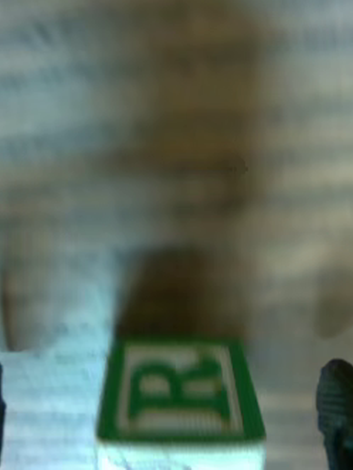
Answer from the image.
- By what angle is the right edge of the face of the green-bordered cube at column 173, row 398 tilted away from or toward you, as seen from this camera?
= away by 2°
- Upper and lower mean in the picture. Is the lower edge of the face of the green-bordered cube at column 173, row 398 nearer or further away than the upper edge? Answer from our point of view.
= nearer
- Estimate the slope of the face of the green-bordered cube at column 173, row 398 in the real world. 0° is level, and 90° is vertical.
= 88°
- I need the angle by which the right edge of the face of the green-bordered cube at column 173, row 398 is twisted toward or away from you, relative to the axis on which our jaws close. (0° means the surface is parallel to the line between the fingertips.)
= away by 1°
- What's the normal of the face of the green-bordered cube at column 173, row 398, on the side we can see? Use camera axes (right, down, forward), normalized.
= x=0.03, y=-0.89, z=-0.45
